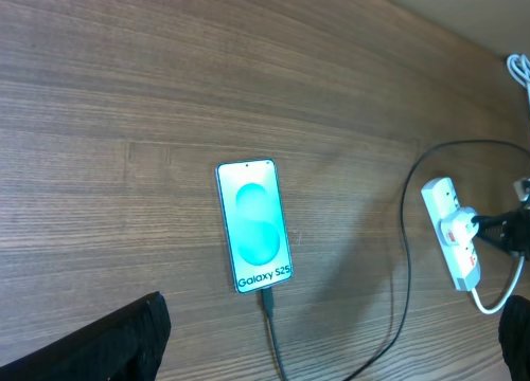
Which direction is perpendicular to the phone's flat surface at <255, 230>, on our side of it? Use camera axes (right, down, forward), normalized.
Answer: x=0.37, y=-0.06, z=-0.93
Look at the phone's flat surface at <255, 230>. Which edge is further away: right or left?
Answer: right
